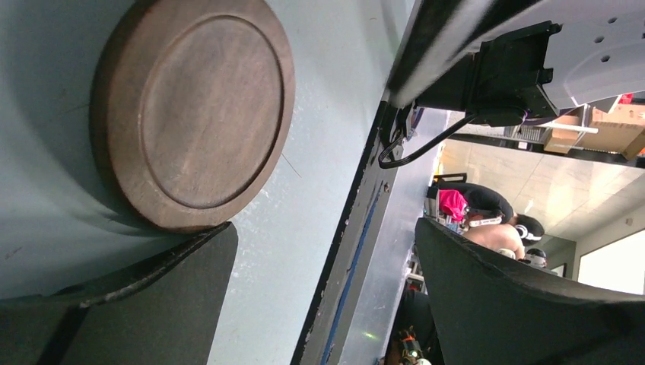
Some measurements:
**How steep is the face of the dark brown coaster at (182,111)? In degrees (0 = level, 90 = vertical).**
3°

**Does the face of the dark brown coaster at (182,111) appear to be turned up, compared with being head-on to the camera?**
no

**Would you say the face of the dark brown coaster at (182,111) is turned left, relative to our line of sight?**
no

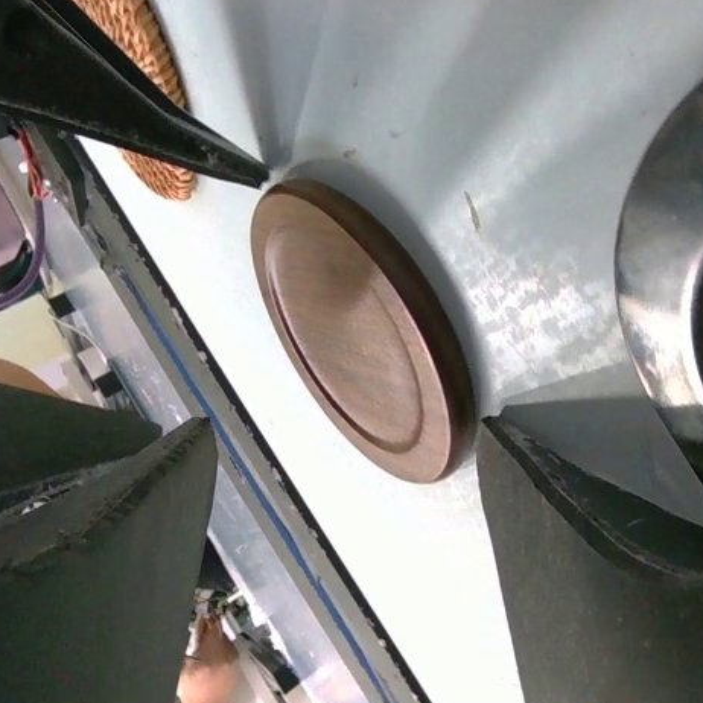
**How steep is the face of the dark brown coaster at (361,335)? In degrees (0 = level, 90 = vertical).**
3°

